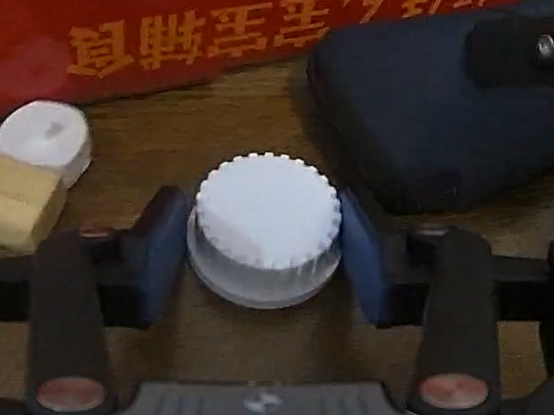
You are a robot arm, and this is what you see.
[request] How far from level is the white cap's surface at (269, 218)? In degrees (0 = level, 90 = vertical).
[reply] 10°
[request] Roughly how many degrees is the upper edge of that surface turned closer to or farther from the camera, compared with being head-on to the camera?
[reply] 30° farther
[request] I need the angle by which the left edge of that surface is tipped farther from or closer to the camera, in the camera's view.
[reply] 2° farther
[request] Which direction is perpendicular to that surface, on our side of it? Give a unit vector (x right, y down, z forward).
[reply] [-0.03, -0.51, -0.86]
